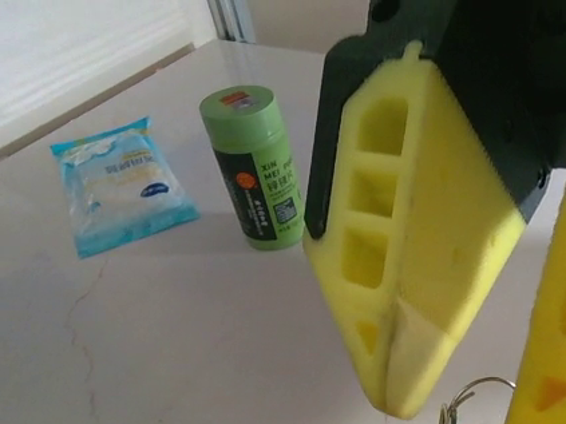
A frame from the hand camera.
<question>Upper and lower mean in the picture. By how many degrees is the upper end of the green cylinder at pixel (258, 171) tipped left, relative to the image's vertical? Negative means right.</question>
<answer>18</answer>
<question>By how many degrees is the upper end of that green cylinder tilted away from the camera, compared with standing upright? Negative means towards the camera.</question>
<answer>2</answer>
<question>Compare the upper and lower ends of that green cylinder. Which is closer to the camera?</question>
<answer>upper</answer>
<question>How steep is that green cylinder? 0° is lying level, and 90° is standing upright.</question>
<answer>88 degrees</answer>
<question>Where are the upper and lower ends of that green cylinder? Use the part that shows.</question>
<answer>(231, 87) and (283, 247)</answer>
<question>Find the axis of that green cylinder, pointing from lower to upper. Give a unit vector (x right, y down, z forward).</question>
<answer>(-0.23, -0.82, -0.53)</answer>
